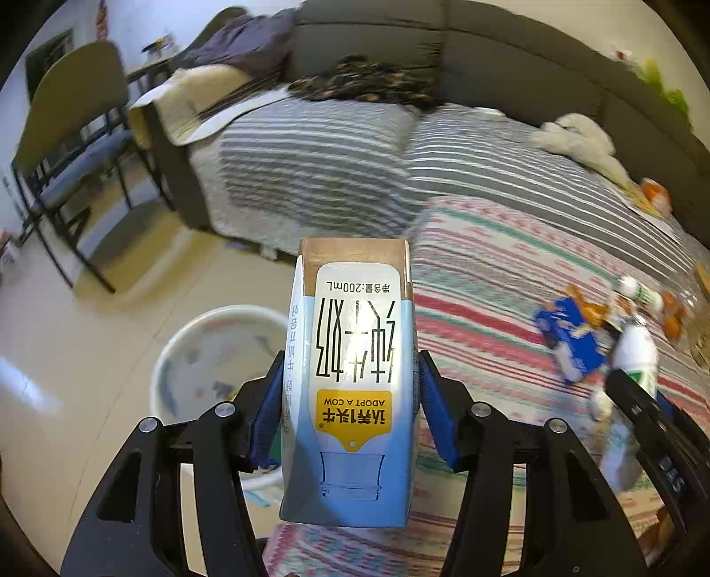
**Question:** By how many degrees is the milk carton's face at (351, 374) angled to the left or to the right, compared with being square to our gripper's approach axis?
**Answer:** 2° right

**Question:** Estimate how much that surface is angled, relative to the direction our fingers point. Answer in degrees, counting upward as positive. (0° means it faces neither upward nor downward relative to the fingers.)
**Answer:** 41

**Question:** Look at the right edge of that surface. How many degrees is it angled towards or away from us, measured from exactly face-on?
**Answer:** 1° away

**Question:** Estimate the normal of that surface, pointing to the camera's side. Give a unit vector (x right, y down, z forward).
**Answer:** x=0.04, y=-0.44, z=-0.90

